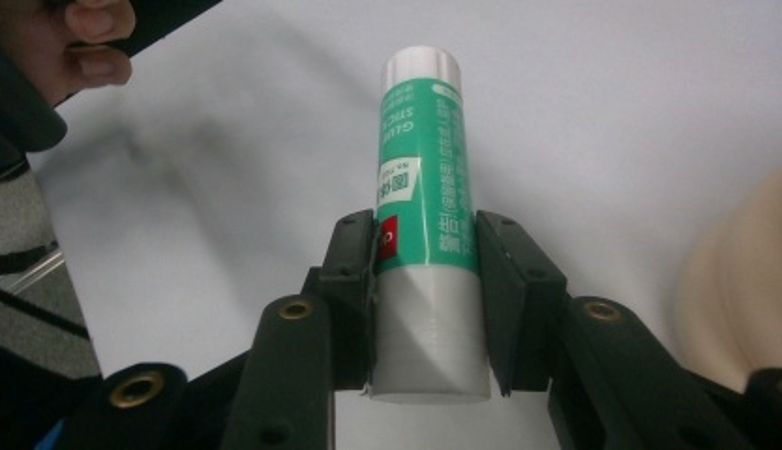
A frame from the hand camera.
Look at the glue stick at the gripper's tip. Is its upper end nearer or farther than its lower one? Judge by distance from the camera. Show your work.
Ends: upper 418,47; lower 431,402
Axis, lower to upper (right, down, forward): (0.00, -0.90, 0.44)
Result: farther

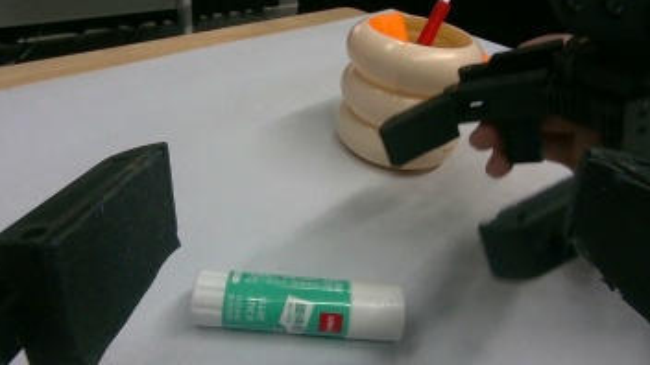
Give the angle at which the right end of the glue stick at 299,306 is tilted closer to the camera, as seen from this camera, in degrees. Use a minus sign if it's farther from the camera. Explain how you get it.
Ends: right 405,315; left 190,297
Axis, left to right (right, down, forward): (0.99, 0.11, 0.06)
Result: -2

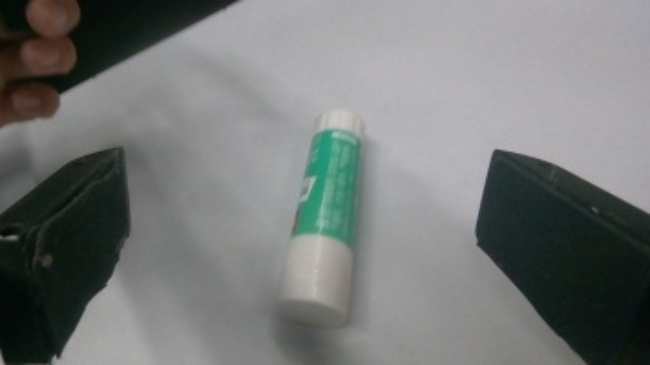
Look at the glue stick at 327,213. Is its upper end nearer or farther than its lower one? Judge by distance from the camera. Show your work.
Ends: upper 340,109; lower 312,325
Axis, lower to upper (right, down, forward): (0.12, -0.80, 0.59)
Result: farther

